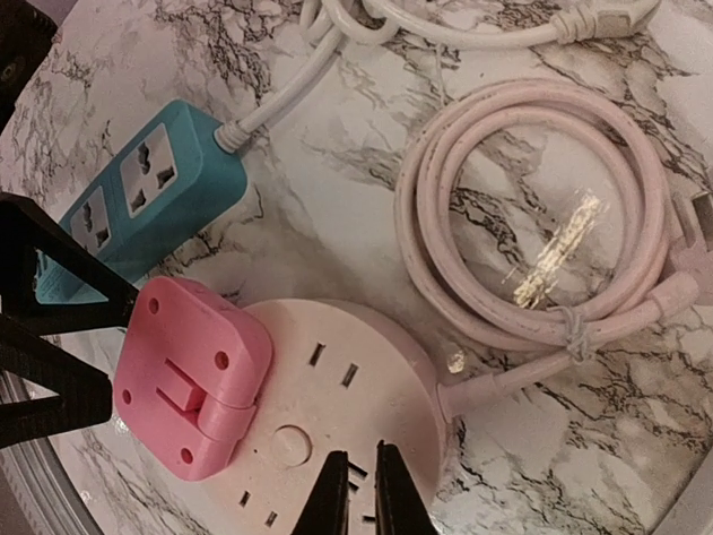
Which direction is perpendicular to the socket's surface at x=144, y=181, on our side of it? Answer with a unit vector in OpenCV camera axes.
x=-0.32, y=-0.09, z=-0.94

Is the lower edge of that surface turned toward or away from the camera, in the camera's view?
Toward.

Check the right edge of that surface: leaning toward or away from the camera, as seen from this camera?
Toward.

